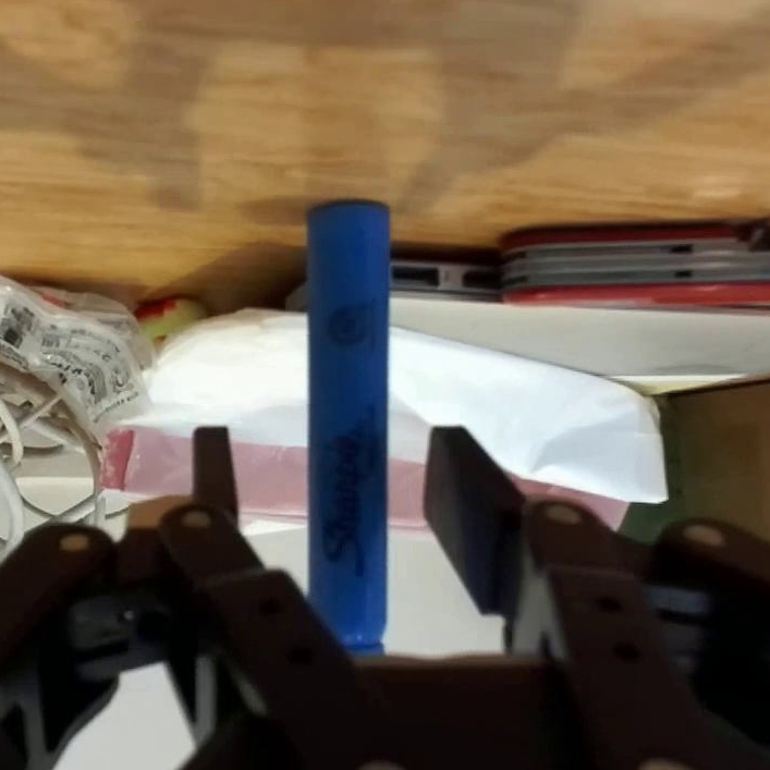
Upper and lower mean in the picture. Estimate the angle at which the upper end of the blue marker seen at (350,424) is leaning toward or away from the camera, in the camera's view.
Away by 1 degree
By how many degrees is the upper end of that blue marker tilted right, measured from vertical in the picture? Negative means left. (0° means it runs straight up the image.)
-1
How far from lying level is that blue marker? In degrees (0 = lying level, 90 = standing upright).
86 degrees
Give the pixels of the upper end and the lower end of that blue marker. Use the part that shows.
(347,201) and (353,653)
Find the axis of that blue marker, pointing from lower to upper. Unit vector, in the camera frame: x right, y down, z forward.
x=-0.02, y=-1.00, z=0.06
